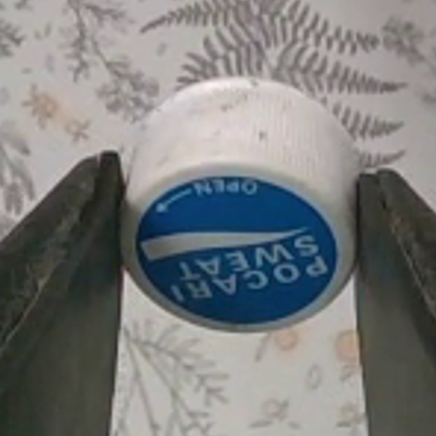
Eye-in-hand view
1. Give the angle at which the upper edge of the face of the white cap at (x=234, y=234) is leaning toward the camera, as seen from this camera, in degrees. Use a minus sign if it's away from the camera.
37
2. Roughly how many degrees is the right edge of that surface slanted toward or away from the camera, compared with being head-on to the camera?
Toward by 4°
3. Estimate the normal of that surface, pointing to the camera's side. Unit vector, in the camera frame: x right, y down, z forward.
(-0.07, 0.60, -0.80)
